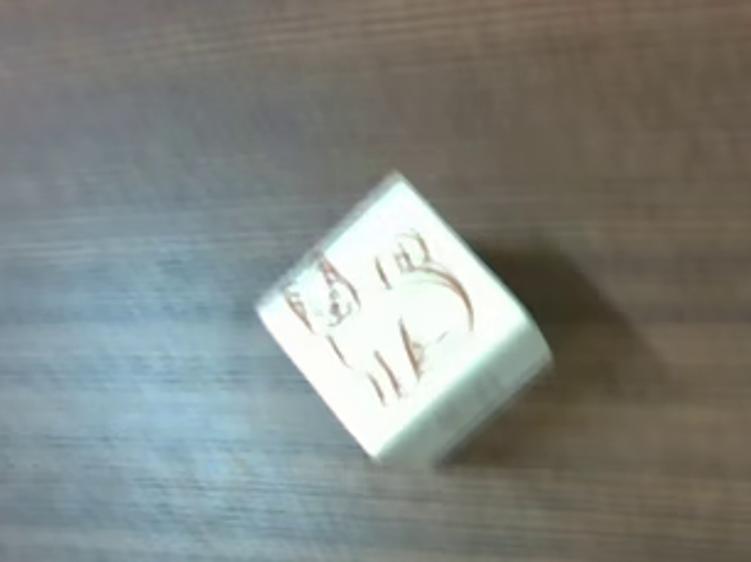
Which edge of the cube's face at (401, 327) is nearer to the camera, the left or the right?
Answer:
right
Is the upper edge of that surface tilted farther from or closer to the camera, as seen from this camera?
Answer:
farther
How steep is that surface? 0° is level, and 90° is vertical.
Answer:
2°
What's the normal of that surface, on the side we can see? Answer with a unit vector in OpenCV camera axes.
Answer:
(-0.35, -0.23, -0.91)
